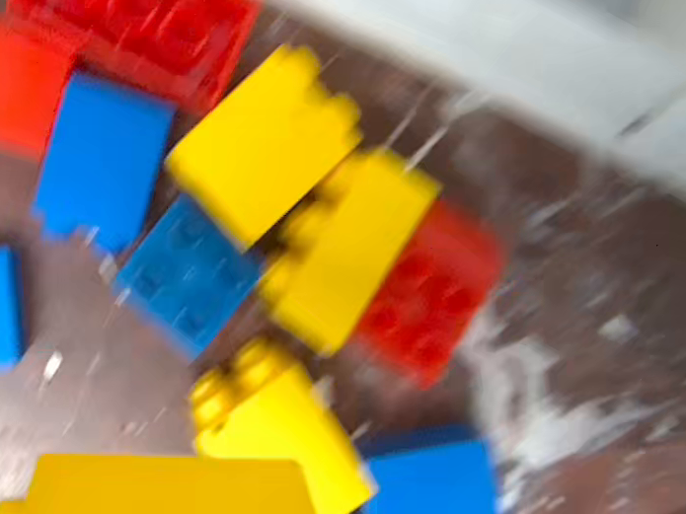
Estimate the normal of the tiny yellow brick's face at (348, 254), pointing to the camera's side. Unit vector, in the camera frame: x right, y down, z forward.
[0.26, 0.08, -0.96]
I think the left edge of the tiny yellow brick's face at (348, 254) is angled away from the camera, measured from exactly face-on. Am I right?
no
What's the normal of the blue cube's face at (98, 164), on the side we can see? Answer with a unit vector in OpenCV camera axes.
[0.26, 0.09, -0.96]
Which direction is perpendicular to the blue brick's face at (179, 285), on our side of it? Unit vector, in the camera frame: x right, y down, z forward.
[0.26, 0.10, -0.96]
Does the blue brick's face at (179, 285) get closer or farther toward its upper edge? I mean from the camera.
closer
